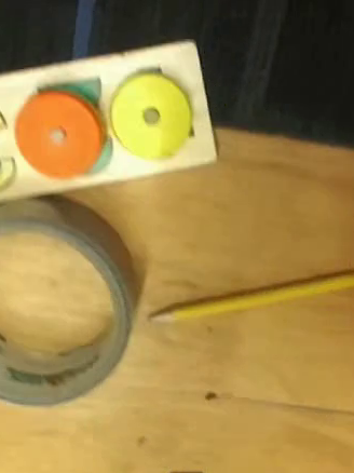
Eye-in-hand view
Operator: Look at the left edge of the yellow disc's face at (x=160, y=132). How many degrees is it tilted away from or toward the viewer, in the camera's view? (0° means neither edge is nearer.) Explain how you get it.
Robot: Normal (right, down, forward): [0.00, 0.24, -0.97]
Result: 1° away
